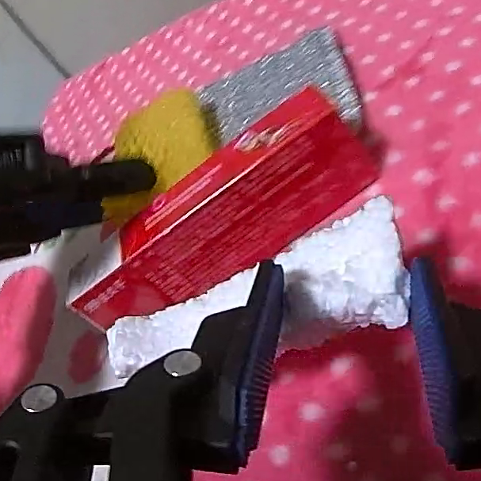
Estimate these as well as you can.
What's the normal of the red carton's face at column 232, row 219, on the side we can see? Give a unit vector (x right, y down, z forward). x=0.21, y=0.57, z=-0.80
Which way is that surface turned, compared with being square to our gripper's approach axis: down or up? down
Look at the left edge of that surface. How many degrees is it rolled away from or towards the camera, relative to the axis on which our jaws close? 22 degrees towards the camera
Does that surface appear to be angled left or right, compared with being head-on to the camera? right
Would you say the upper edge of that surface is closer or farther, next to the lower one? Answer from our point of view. closer
